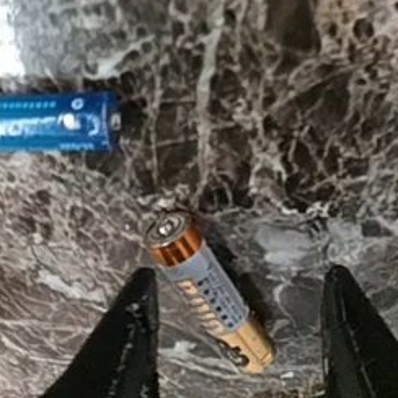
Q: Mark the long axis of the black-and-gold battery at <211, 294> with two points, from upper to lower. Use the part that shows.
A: <158, 217> and <266, 369>
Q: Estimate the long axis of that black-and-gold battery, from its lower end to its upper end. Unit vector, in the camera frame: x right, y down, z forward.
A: [-0.43, -0.74, -0.51]
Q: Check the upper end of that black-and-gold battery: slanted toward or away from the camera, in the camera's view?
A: Toward.
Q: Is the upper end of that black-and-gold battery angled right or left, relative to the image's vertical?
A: Left.
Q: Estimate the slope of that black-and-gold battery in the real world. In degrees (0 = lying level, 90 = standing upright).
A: 3°.
